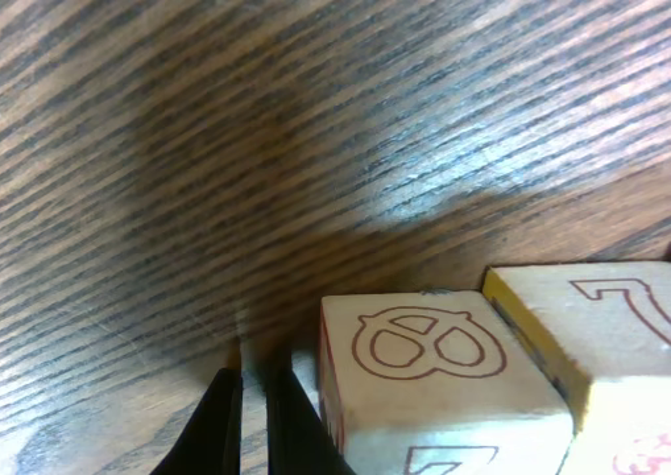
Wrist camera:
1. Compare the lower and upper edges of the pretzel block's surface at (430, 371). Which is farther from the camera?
the upper edge
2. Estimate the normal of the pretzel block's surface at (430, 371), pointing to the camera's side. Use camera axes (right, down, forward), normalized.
[0.00, -0.87, -0.50]
